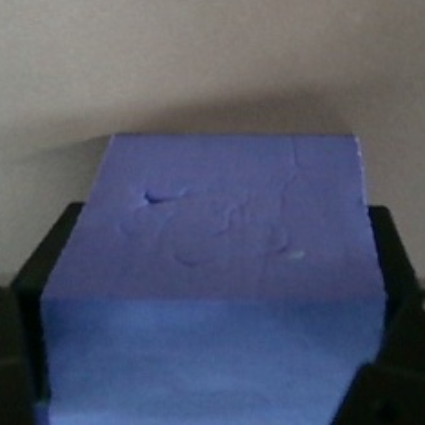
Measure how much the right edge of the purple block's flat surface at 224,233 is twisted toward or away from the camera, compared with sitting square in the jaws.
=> Away by 2 degrees
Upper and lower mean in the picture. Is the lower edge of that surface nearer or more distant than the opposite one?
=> Nearer
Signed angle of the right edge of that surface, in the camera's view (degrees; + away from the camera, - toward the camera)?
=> -2
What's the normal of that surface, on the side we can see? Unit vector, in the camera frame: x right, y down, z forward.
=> x=-0.02, y=-0.81, z=-0.59
